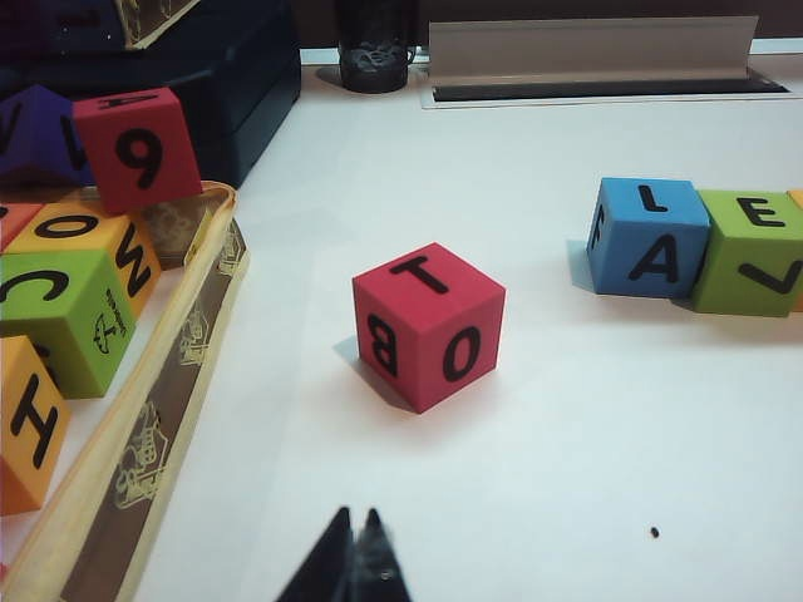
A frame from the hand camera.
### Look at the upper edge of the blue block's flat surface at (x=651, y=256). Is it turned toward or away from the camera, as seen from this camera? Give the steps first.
Normal (right, down, forward): x=-0.16, y=0.66, z=-0.74
Result: toward the camera

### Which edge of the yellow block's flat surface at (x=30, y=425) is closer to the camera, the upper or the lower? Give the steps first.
Normal (right, down, forward): x=0.99, y=-0.10, z=0.14
Result: the lower edge

